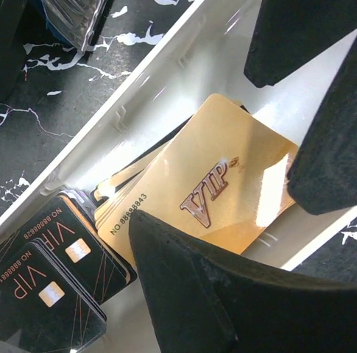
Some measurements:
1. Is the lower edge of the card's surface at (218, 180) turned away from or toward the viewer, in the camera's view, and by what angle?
Toward by 1°
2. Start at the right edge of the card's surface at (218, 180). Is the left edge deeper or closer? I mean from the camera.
Closer
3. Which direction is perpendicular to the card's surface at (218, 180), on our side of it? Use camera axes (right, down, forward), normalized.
(0.14, -0.03, -0.99)
